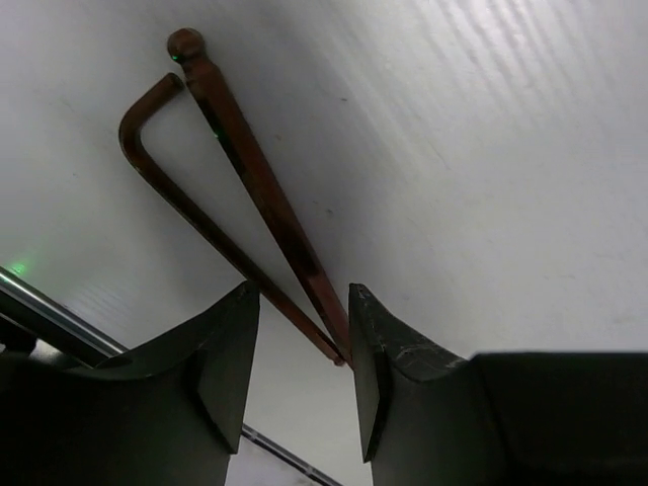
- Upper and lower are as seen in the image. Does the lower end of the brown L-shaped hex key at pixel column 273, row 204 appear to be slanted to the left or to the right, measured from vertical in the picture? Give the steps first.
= Ends: lower column 357, row 359; upper column 177, row 30
Result: Right
